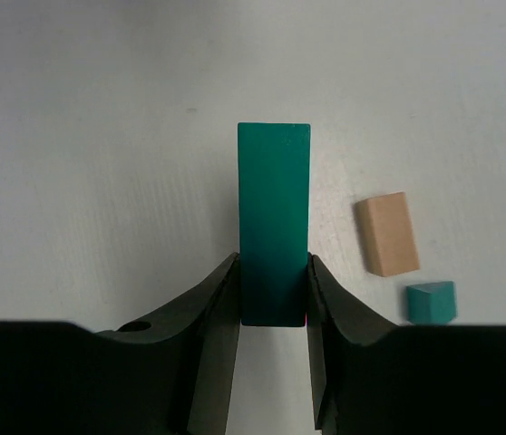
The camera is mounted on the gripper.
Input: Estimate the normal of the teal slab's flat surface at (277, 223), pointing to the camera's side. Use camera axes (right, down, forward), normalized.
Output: (-0.03, 0.15, -0.99)
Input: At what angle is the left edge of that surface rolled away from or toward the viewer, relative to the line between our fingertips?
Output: 4° toward the viewer
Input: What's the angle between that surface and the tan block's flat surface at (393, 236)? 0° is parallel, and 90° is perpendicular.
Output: 11°
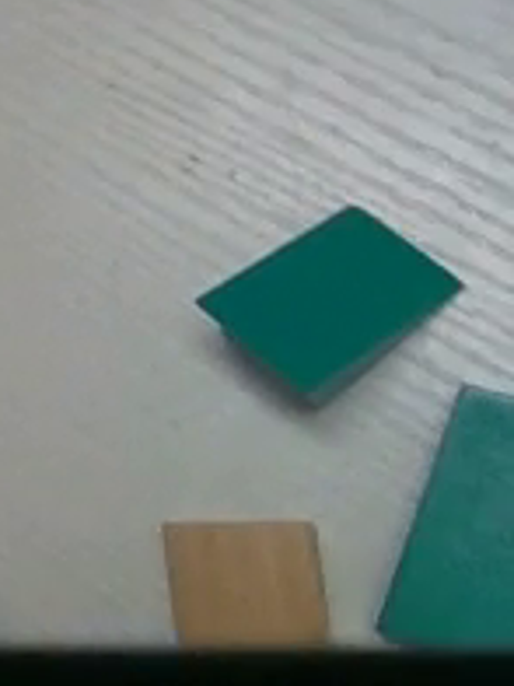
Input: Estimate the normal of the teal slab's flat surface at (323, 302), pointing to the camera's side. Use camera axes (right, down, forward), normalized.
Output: (0.40, -0.57, -0.71)
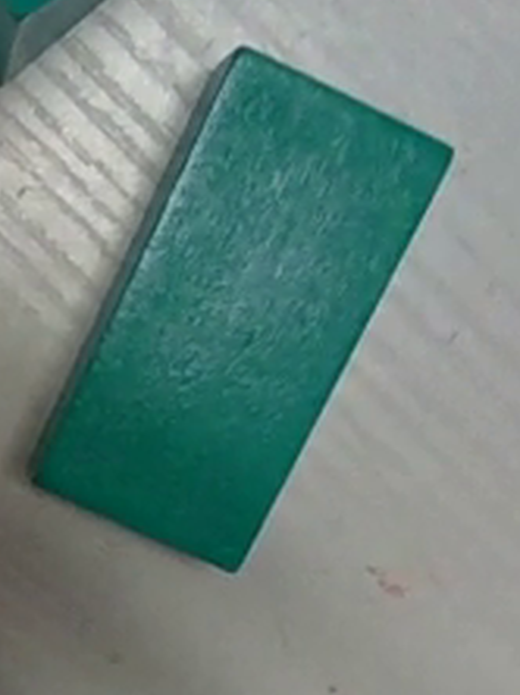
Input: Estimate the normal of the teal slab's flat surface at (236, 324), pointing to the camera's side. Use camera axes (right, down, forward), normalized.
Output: (0.22, 0.04, -0.97)
